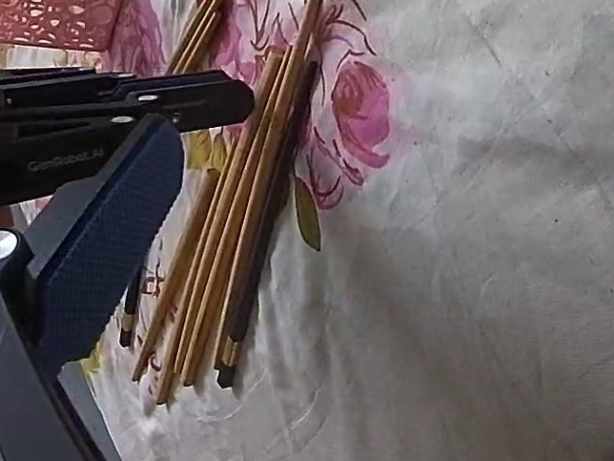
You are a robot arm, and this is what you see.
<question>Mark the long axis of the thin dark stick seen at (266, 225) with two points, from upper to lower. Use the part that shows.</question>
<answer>(317, 62) and (221, 386)</answer>
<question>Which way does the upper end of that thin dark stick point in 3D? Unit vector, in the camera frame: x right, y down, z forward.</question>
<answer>(0.27, -0.81, -0.51)</answer>
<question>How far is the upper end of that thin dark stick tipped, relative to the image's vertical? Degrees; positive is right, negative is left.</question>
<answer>16</answer>
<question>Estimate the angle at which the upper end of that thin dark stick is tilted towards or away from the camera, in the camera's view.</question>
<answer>towards the camera by 35 degrees</answer>
